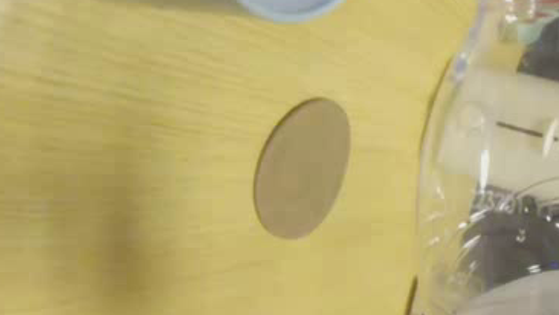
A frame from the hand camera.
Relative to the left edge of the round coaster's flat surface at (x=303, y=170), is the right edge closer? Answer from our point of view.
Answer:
No.
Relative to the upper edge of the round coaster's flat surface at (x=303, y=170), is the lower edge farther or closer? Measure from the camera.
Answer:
Farther.
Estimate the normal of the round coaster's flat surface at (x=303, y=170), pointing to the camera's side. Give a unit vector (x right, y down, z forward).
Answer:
x=0.74, y=0.28, z=-0.61
